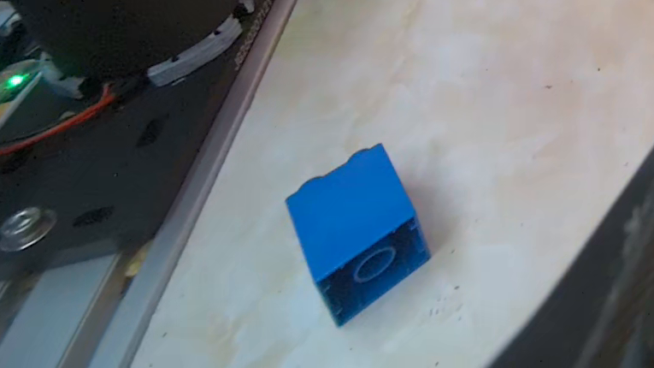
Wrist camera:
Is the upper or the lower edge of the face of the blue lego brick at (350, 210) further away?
The upper edge
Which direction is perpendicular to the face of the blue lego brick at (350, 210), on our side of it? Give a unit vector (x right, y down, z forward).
(-0.28, -0.54, -0.80)
